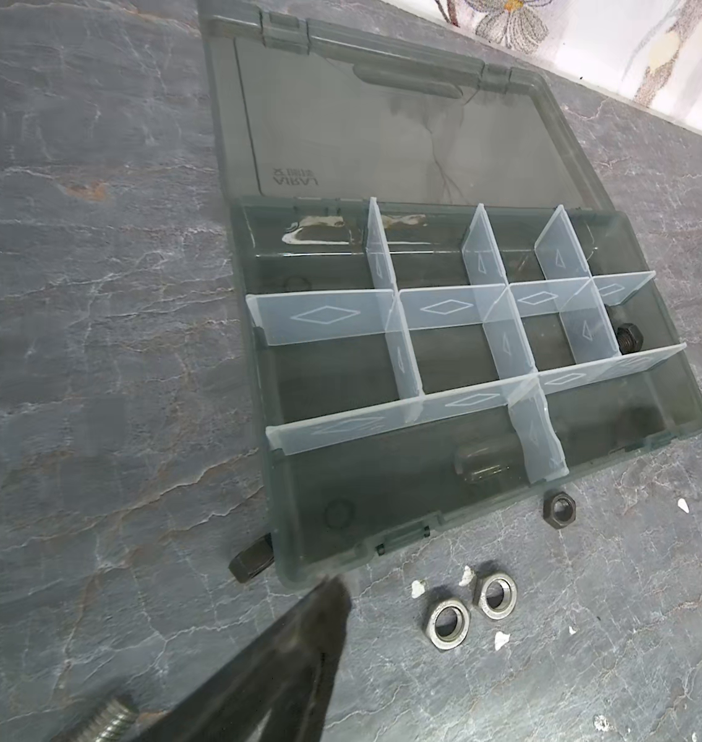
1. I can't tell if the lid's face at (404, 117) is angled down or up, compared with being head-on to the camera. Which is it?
Up
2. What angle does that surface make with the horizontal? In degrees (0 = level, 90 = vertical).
1 degree
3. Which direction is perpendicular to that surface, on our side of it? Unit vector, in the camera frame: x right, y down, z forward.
[0.05, -0.35, -0.93]
